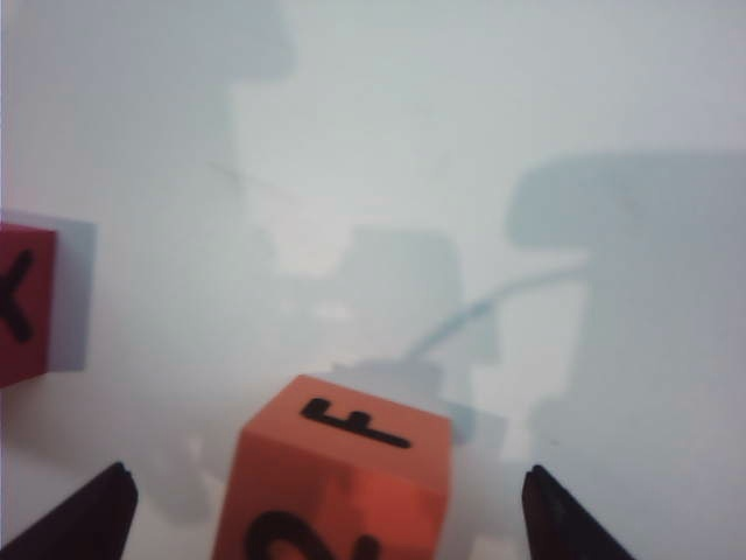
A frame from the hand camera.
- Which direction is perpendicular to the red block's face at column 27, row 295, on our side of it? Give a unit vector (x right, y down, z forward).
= x=0.98, y=0.13, z=-0.15
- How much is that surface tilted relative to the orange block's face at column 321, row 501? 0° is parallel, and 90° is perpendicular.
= 89°
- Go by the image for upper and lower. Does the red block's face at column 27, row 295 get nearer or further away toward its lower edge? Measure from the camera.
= further away
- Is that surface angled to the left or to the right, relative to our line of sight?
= right
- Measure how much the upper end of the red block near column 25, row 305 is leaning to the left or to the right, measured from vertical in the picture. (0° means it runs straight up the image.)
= right by 2°
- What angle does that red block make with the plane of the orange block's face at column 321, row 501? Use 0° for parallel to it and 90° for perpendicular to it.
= 4°
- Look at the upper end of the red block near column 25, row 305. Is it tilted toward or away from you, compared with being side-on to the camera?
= toward
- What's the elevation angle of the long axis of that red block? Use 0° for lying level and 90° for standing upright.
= 1°
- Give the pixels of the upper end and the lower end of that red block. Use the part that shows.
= column 29, row 225 and column 22, row 385
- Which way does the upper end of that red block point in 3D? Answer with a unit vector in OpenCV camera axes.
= x=0.12, y=-0.98, z=-0.13
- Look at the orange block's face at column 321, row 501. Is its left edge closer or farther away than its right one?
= farther away
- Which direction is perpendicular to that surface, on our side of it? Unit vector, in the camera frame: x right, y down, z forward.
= x=-0.15, y=0.04, z=-0.99
